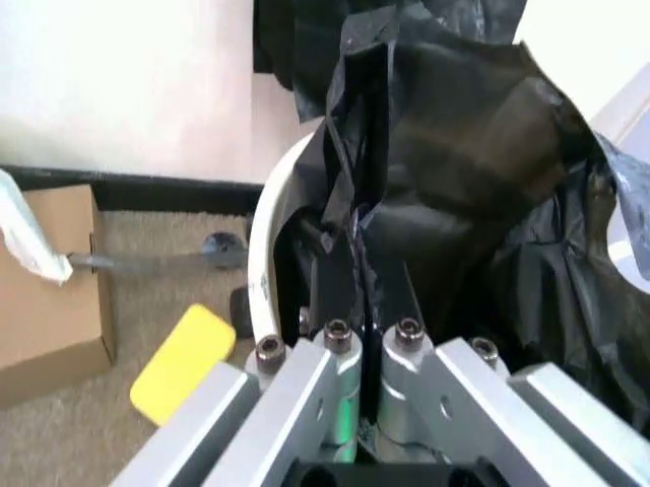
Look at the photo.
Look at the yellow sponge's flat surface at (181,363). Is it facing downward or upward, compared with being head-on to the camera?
upward
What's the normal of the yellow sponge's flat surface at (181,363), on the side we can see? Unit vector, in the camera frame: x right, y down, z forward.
x=0.25, y=-0.60, z=-0.76
